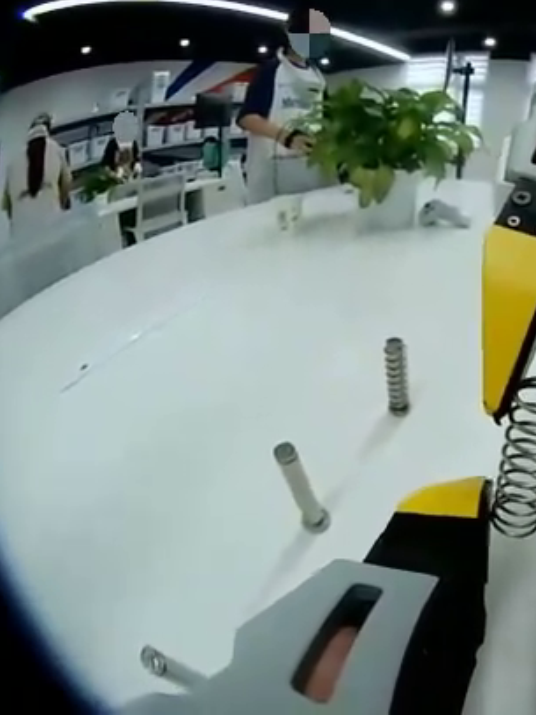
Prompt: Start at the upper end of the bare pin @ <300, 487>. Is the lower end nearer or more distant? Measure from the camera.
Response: more distant

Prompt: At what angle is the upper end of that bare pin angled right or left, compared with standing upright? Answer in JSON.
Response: {"direction": "right", "degrees": 2}

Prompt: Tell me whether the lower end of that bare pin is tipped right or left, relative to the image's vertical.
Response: right

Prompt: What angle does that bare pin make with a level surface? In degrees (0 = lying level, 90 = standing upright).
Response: 88°

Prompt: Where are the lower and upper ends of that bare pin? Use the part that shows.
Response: <322, 531> and <281, 442>

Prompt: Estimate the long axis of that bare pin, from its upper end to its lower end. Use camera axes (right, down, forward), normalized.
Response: (0.20, 0.84, 0.50)

